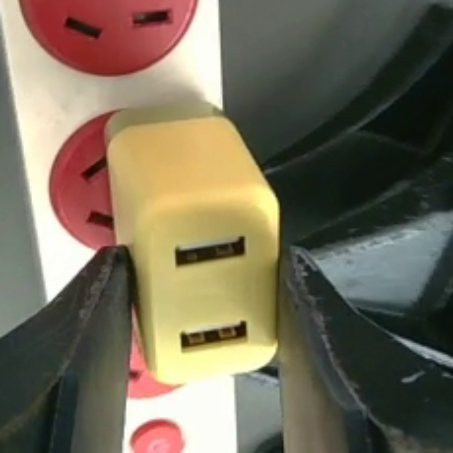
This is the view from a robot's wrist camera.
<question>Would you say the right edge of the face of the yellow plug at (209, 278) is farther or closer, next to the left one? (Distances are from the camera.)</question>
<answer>farther</answer>
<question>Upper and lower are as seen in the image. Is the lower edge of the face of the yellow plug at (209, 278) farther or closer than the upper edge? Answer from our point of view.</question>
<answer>farther</answer>
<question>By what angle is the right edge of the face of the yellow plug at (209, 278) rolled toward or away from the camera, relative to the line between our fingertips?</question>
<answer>15° away</answer>
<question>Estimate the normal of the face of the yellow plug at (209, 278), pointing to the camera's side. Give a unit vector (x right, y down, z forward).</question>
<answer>(0.27, 0.41, -0.87)</answer>
